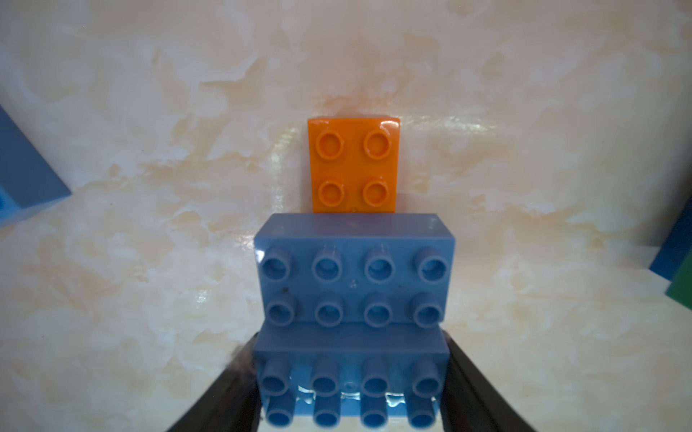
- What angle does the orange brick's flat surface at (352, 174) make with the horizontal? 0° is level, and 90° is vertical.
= 1 deg
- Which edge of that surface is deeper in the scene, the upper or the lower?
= lower
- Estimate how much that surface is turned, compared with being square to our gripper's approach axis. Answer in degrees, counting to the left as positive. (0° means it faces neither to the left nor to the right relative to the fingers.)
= -1
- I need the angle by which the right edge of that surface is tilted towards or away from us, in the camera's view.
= 2 deg away
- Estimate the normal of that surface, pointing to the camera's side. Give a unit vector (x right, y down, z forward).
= (0.01, 0.34, -0.94)
